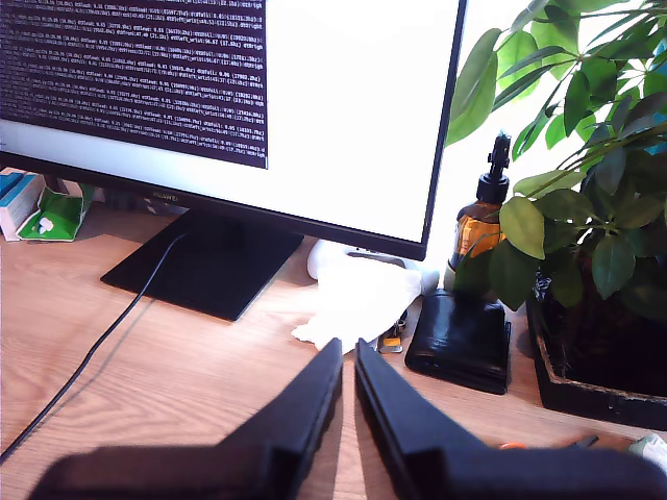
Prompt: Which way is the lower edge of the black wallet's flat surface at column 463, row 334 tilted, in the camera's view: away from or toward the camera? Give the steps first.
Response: Normal (right, down, forward): [0.03, -0.81, -0.59]
Result: toward the camera

